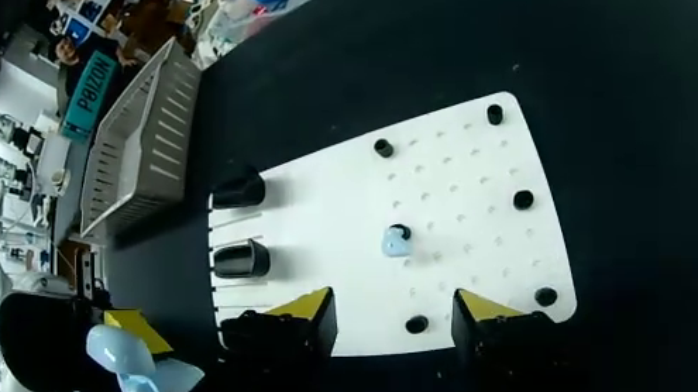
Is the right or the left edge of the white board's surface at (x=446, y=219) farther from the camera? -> The left edge.
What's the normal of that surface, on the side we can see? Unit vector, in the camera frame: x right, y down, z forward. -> x=-0.46, y=-0.21, z=-0.86
